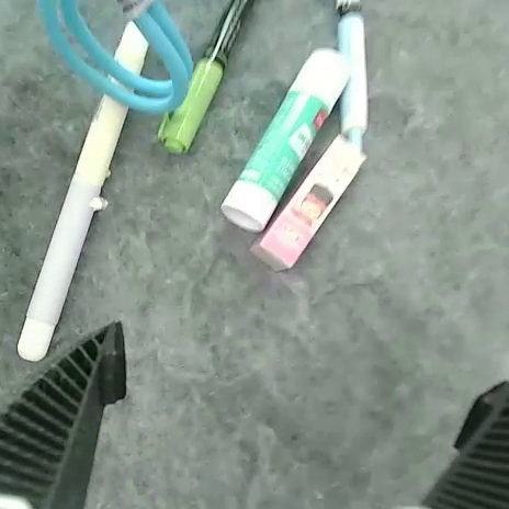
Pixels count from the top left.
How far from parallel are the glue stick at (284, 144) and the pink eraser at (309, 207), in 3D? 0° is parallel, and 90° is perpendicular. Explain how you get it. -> Ends: upper (335, 50); lower (239, 227)
Axis, lower to upper (right, down, forward): x=0.44, y=-0.85, z=0.31
Other ends: upper (354, 144); lower (268, 264)
Other axis, lower to upper: x=0.56, y=-0.79, z=0.24
Result: 8°
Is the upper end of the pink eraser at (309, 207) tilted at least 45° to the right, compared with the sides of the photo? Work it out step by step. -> Ends: upper (354, 144); lower (268, 264)
Result: no
